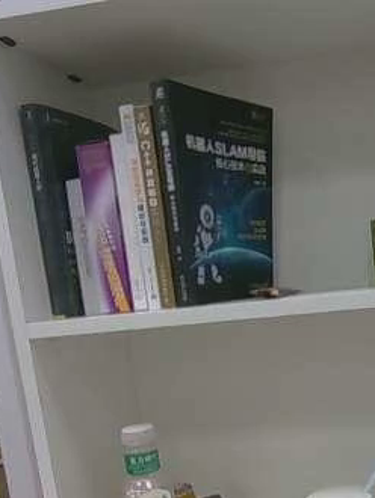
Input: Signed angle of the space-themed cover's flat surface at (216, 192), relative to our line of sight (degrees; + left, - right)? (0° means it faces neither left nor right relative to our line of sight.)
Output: -51
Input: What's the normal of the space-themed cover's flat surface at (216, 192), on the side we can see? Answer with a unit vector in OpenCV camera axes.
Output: x=0.74, y=-0.06, z=-0.67
